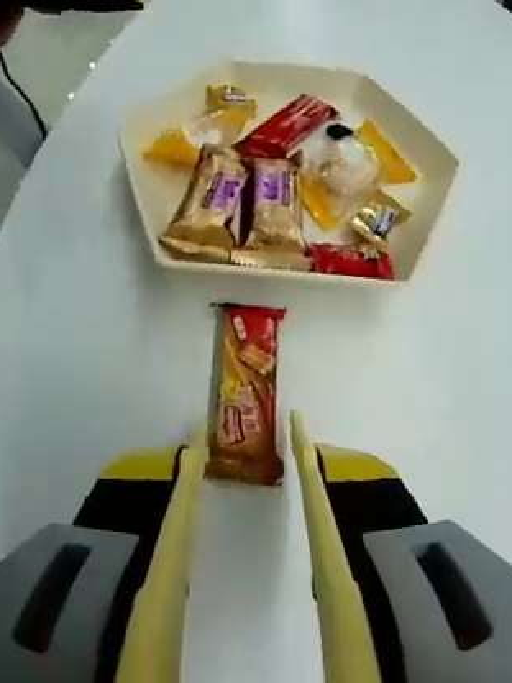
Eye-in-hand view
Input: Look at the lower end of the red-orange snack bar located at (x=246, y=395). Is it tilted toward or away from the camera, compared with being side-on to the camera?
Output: toward the camera
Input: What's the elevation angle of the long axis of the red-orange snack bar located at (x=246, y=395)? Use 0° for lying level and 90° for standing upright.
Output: 1°
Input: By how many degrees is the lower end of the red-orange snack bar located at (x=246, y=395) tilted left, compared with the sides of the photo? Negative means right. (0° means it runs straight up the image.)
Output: 3
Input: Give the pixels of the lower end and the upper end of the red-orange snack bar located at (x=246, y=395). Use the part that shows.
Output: (x=241, y=484) and (x=251, y=305)
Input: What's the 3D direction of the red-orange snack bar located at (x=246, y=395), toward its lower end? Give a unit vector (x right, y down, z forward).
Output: [-0.05, 0.96, -0.29]
